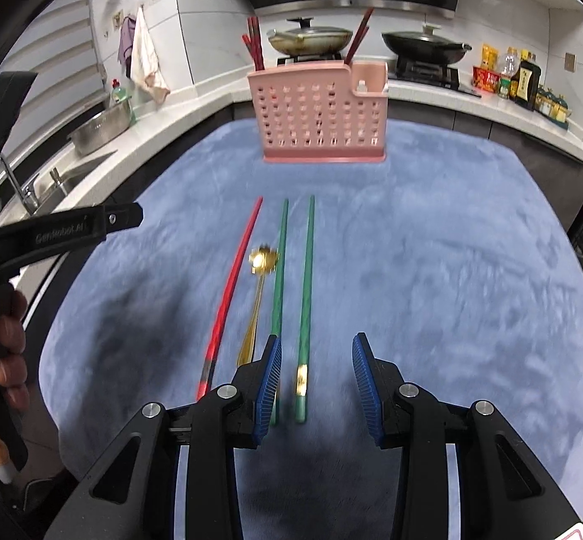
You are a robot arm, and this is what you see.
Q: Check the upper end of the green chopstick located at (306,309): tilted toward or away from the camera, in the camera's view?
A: Away.
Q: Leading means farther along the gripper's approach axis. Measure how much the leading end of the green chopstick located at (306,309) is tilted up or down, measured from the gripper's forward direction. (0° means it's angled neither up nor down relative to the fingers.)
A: 37° up.
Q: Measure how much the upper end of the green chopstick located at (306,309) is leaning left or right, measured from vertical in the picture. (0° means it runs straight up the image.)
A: 3° right.
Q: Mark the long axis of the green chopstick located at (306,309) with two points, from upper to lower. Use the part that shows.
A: (312,195) and (300,423)
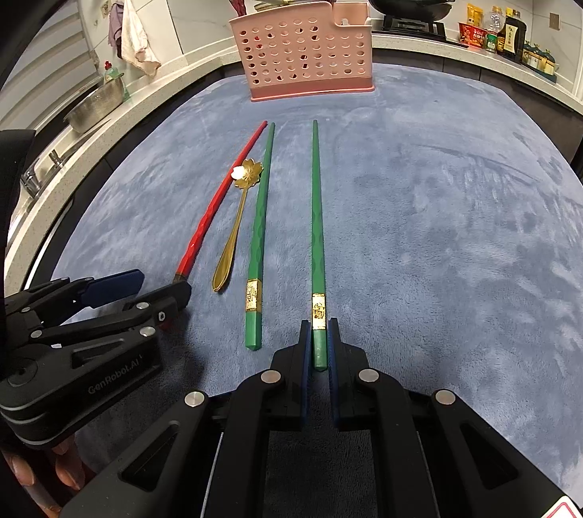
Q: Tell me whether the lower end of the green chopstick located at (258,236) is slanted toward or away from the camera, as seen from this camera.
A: Toward.
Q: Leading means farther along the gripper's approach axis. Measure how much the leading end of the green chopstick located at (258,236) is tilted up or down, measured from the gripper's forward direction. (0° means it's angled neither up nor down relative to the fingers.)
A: 43° up.
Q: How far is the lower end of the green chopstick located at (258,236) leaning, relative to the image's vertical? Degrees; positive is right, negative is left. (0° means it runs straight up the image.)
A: -5
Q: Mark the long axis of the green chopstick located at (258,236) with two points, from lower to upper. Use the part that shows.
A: (252,350) and (273,123)
